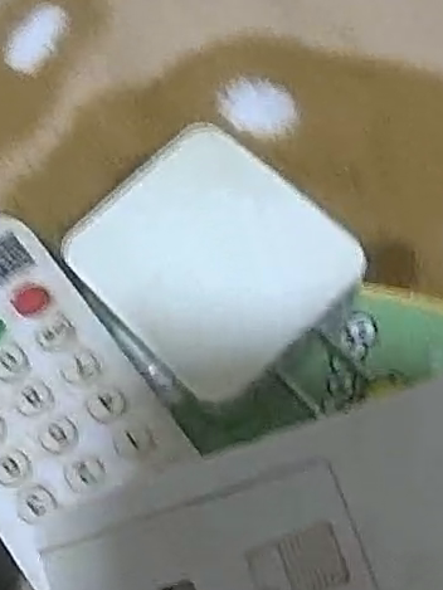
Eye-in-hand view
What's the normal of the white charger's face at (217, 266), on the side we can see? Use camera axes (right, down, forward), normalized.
(-0.10, -0.39, -0.92)
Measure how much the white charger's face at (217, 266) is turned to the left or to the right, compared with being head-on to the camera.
7° left
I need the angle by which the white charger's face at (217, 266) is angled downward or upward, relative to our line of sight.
25° up
